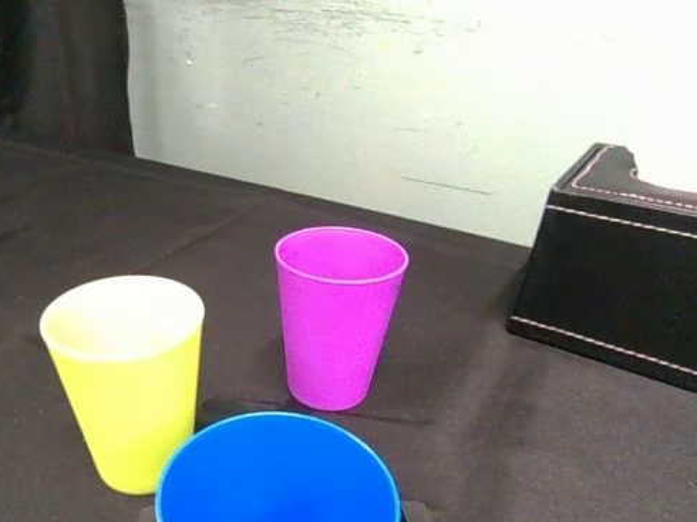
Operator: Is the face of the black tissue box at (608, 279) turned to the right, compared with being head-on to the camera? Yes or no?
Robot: No.
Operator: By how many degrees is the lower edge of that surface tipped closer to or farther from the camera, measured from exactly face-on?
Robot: 22 degrees farther.
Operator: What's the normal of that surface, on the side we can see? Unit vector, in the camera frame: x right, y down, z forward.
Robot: [-0.49, 0.34, -0.80]
